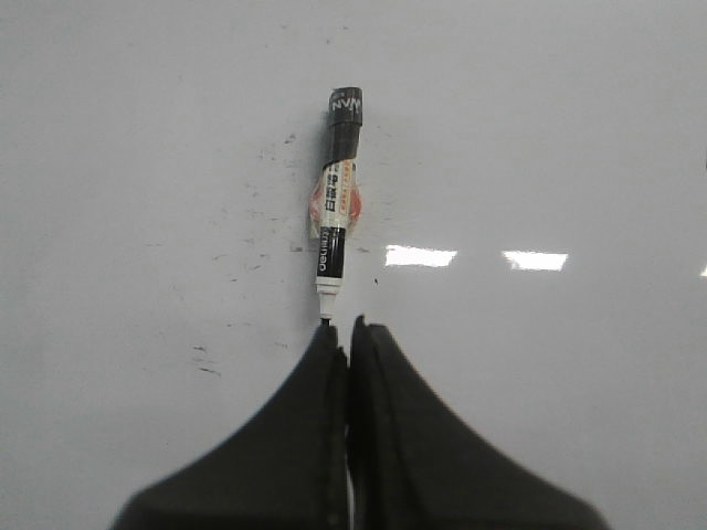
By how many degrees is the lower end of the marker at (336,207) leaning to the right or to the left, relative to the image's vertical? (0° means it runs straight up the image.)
6 degrees left
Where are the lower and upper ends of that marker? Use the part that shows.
(325,324) and (348,86)
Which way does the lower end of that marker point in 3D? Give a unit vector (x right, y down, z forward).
[-0.10, 0.99, 0.06]
